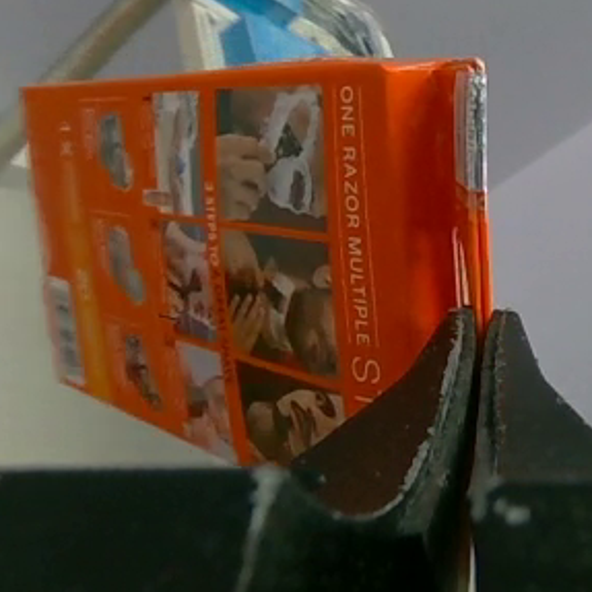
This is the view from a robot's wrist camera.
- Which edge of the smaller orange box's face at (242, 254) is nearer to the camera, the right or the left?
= Right.
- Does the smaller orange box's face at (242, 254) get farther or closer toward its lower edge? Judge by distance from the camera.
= Farther.
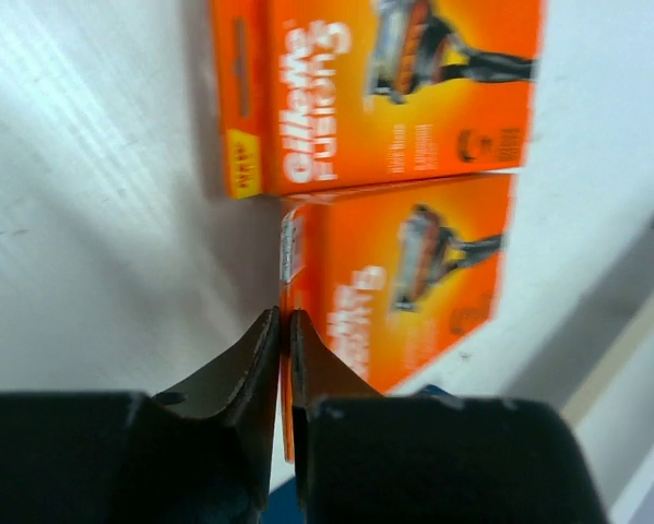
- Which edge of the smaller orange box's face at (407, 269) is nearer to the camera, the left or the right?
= Left.
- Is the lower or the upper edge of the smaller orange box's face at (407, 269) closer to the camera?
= Upper.
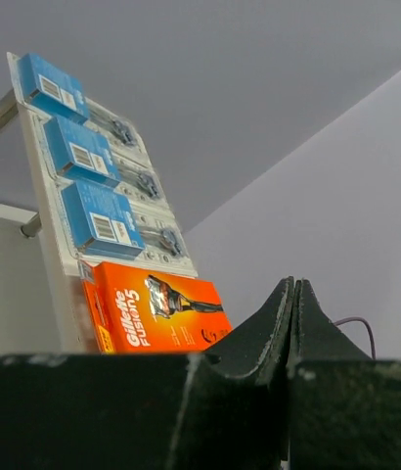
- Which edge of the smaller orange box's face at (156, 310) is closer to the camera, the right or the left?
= Left.
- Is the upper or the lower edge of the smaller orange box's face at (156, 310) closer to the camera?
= Lower.
